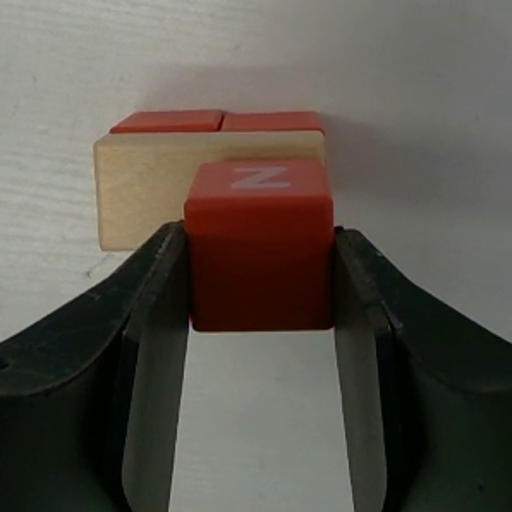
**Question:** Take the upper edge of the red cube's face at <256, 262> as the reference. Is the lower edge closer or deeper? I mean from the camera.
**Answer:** Deeper

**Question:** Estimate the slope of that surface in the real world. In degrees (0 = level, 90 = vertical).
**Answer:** 2 deg

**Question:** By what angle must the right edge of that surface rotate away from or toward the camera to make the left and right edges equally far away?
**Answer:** Turn it 2 deg away from the camera

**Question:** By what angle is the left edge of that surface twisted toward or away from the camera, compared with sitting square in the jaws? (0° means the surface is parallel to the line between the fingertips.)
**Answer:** 1 deg away

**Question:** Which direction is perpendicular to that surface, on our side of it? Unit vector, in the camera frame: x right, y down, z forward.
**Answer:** [-0.04, 0.33, -0.94]

